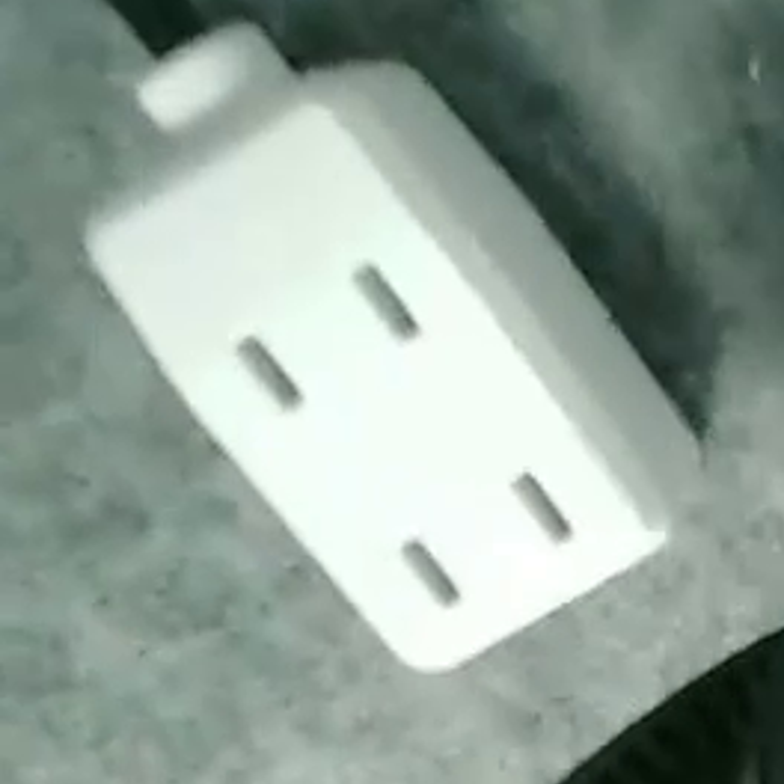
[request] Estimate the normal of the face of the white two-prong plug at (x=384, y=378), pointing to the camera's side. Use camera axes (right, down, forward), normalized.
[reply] x=-0.36, y=0.35, z=-0.87
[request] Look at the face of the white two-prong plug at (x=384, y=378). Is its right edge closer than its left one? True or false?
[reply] true
